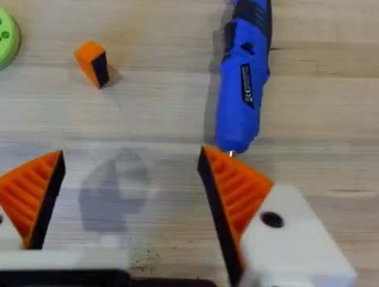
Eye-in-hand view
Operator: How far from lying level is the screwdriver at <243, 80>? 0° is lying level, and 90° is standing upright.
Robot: 2 degrees
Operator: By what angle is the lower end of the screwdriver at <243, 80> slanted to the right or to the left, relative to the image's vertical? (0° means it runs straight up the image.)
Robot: to the left by 8 degrees
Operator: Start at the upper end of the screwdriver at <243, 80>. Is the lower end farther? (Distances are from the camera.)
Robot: no
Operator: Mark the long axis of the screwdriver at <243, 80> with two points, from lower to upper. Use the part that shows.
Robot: <232, 153> and <254, 0>
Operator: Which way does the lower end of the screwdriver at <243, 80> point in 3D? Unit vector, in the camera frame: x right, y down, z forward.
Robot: (-0.16, 0.98, -0.16)
